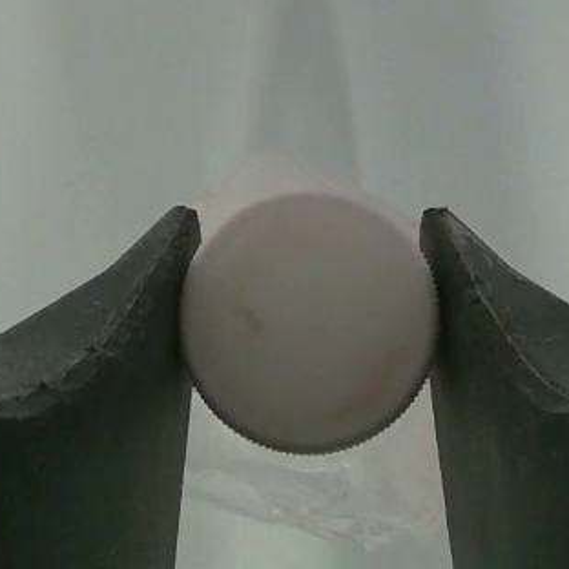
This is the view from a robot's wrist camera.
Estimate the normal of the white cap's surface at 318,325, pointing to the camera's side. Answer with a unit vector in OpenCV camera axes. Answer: [0.00, -0.01, -1.00]
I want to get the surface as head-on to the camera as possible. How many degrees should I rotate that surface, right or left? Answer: Turn it 2° left
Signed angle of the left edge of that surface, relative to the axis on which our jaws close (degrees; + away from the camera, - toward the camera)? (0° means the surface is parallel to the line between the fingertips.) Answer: -3
